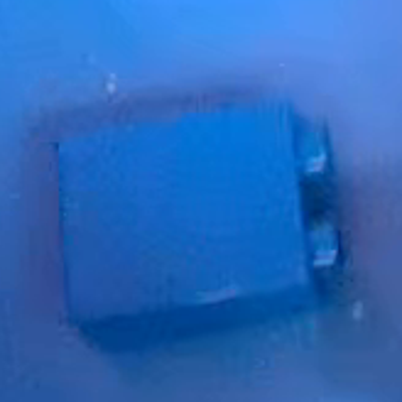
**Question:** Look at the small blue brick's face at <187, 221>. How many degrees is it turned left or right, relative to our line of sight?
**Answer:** 15 deg left

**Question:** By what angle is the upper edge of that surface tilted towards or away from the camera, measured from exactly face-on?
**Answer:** 16 deg away from the camera

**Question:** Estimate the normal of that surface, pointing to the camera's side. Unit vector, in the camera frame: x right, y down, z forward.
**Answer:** [-0.24, -0.28, -0.93]

